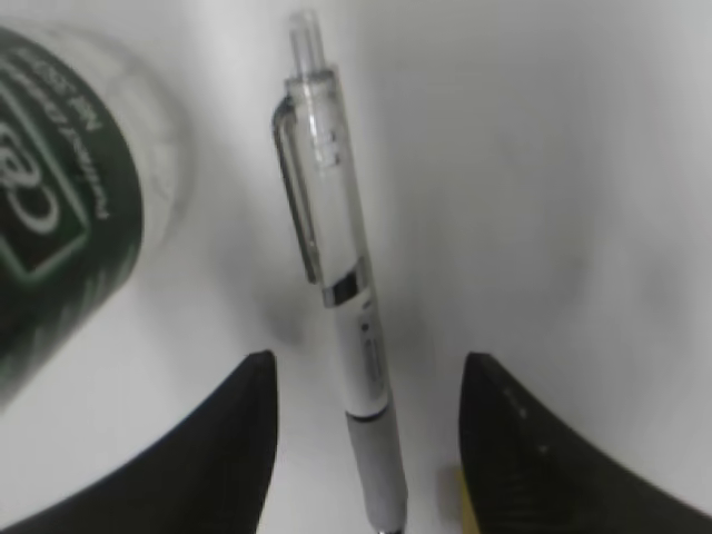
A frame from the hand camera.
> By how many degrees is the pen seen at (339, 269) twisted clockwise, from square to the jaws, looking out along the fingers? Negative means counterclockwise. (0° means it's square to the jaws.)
-11
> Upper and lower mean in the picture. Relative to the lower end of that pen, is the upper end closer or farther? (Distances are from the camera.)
Closer
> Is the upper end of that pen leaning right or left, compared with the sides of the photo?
Left
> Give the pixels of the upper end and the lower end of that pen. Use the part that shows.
(287, 13) and (393, 533)
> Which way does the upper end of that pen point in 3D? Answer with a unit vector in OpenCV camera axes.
[-0.18, -0.91, -0.38]
